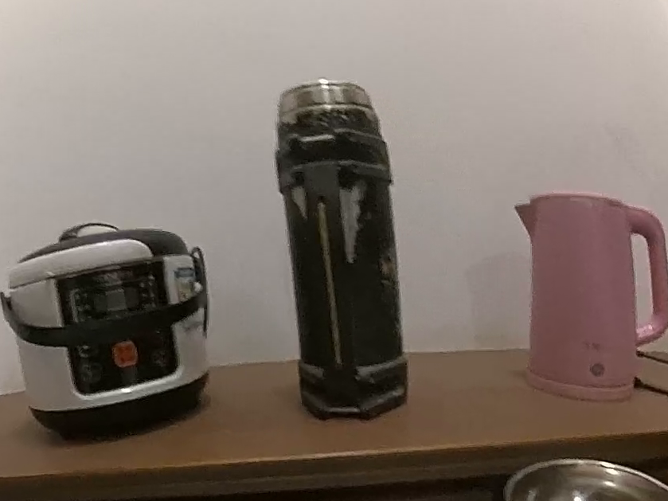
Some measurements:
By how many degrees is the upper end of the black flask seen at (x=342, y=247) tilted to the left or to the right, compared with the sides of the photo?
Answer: to the left by 5 degrees
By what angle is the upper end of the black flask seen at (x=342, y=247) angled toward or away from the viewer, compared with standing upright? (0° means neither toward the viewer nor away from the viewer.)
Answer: away from the viewer by 2 degrees
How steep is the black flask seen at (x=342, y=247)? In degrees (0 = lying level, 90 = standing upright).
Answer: 88 degrees
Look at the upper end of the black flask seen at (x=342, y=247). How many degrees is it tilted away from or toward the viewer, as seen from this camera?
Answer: away from the viewer by 3 degrees
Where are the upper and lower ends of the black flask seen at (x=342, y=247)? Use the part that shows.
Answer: (x=322, y=80) and (x=352, y=418)
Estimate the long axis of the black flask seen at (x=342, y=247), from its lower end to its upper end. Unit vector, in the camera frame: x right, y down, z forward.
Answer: x=-0.07, y=-1.00, z=0.04
